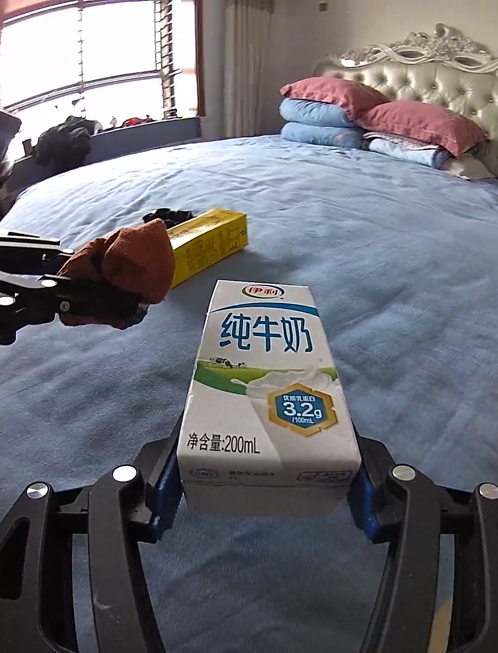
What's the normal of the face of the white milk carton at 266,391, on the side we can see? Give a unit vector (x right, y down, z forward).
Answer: (0.05, -0.83, -0.55)
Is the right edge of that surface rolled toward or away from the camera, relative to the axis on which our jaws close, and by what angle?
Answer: 4 deg away.
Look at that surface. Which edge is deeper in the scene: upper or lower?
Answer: Upper.
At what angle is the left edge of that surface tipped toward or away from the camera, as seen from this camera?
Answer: 7 deg toward.
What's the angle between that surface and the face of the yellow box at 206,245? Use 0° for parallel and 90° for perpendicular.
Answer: 87 deg.
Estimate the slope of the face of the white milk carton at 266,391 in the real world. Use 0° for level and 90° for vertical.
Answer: 6 deg.
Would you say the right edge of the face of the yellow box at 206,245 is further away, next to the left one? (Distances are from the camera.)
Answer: Yes.
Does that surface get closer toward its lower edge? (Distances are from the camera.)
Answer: No.
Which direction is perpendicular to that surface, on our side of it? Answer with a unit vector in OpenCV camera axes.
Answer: (0.76, 0.35, -0.54)
